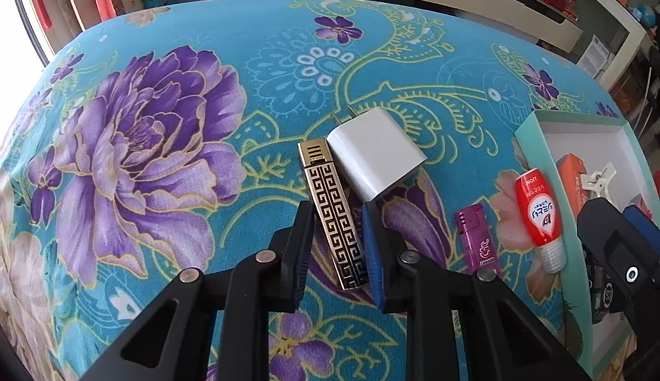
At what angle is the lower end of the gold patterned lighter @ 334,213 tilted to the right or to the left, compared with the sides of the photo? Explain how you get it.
Ends: lower 359,286; upper 310,139
Result: Right by 18°.
